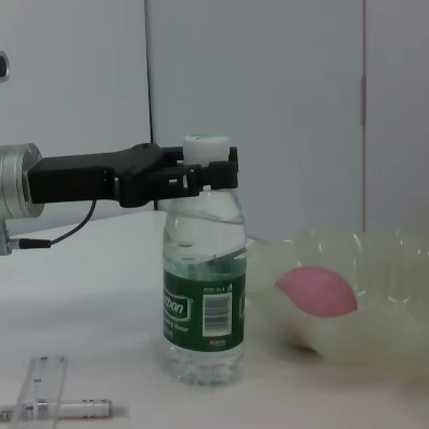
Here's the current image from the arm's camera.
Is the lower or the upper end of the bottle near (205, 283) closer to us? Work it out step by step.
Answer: Ends: upper (204, 186); lower (205, 385)
Axis, lower to upper (right, down, forward): (0.01, -0.98, -0.19)
Result: Upper.
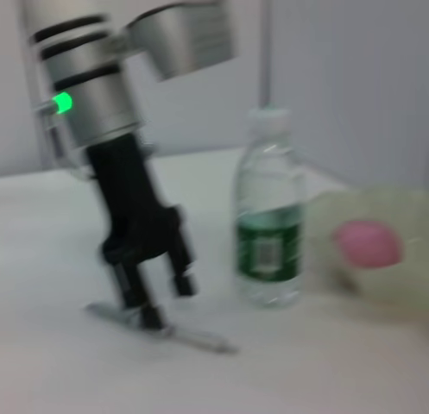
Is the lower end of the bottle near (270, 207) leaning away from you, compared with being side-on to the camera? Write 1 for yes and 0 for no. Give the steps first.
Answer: Ends: lower (269, 306); upper (272, 108)
Axis, upper to lower (right, down, forward): (0.02, 0.96, 0.28)
Result: 1
